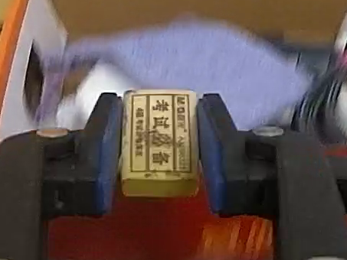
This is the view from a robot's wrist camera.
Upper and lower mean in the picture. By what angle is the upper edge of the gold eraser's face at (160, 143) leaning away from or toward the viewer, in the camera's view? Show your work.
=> Normal (right, down, forward): x=-0.04, y=-0.56, z=-0.82
Result: away by 33°
